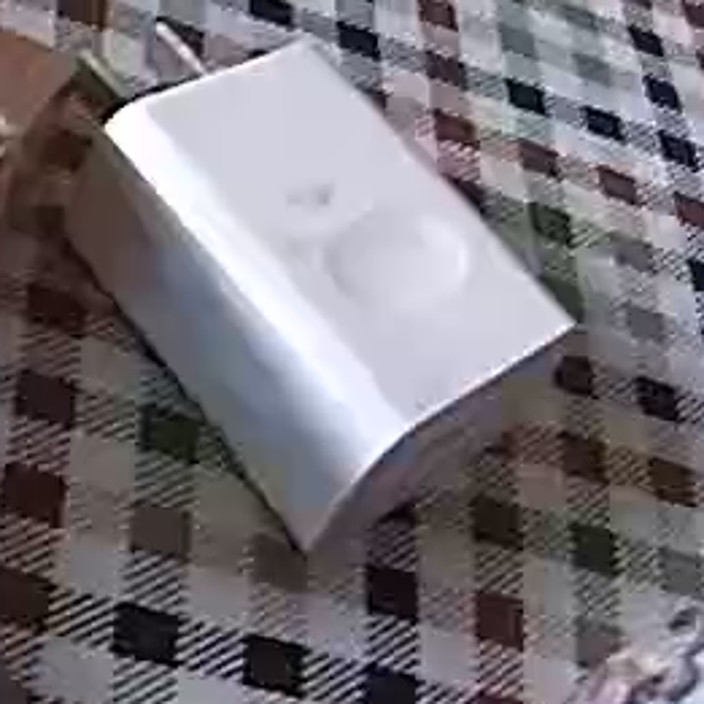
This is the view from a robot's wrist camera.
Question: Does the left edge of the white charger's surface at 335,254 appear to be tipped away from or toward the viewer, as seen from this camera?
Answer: toward

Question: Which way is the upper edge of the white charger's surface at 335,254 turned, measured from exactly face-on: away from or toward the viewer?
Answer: away

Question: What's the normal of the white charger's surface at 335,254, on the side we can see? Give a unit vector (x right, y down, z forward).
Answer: x=0.39, y=-0.61, z=-0.69

